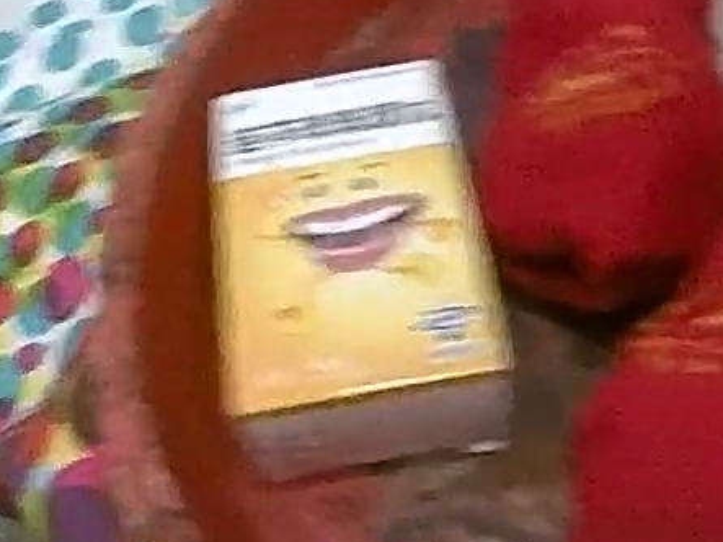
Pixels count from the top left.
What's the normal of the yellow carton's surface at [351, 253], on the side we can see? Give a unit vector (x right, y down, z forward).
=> [-0.12, -0.58, -0.81]
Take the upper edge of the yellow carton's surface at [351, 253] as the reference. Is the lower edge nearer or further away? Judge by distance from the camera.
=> Nearer.
